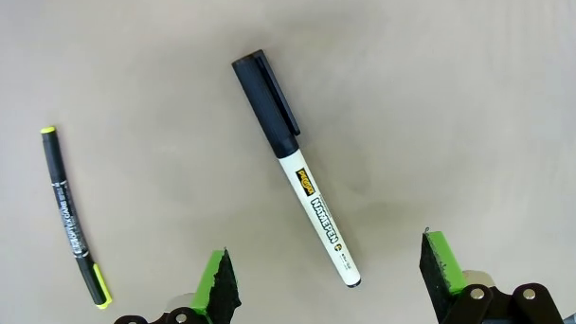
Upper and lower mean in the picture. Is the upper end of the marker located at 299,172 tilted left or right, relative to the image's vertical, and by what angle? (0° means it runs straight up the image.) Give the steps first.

Ends: upper 246,56; lower 353,287
Result: Left by 25°

